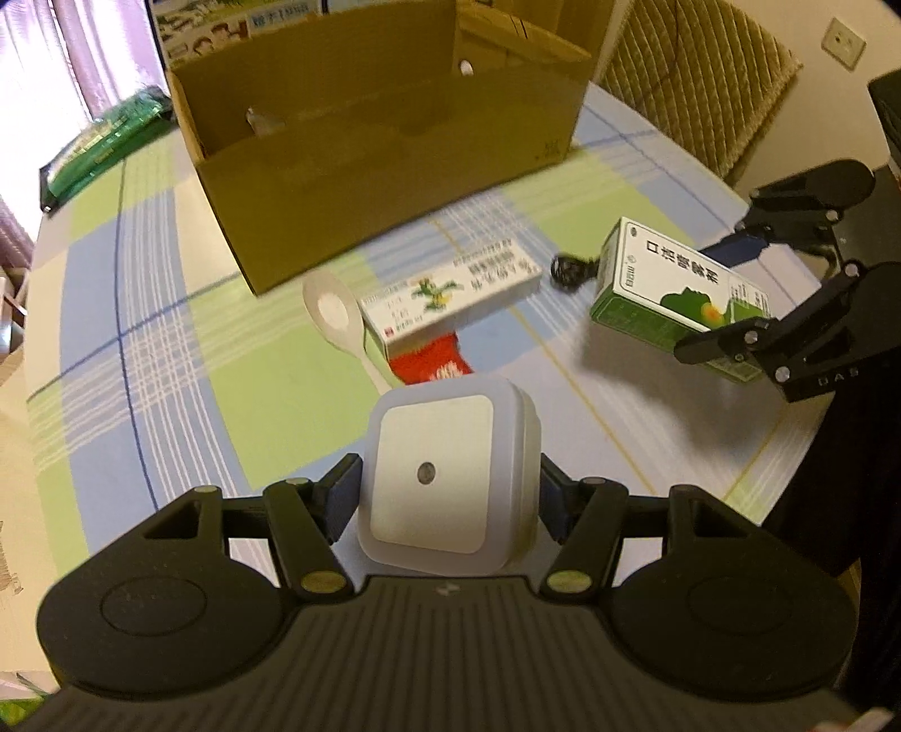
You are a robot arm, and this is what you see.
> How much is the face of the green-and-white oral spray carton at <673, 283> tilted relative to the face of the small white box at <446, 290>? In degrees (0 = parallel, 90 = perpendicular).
7 deg
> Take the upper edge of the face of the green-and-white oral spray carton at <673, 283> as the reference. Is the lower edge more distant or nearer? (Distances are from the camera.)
Nearer
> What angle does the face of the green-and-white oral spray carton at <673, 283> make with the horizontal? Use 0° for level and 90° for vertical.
6 deg
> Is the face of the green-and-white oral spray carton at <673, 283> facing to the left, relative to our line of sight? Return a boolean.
False
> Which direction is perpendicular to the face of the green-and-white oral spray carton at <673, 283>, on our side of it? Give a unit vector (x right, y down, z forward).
(0.10, -0.35, -0.93)
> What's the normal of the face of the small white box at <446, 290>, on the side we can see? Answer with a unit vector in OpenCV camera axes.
(0.06, -0.46, -0.89)
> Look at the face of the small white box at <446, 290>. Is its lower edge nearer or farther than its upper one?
Nearer
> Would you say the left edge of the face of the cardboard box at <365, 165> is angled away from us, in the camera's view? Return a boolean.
False
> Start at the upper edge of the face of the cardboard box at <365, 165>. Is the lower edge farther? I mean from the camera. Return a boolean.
True
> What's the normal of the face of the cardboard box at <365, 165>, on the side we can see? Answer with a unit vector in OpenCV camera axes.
(0.57, 0.76, -0.31)
